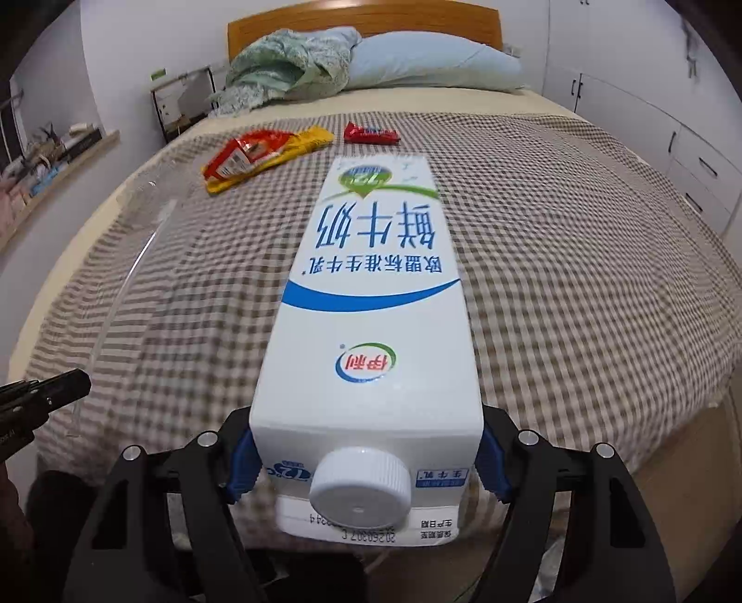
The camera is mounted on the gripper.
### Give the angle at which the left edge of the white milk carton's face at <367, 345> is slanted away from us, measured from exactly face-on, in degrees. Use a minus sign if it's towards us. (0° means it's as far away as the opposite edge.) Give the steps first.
Normal (right, down, forward): [-0.03, -0.69, -0.72]
Result: 3

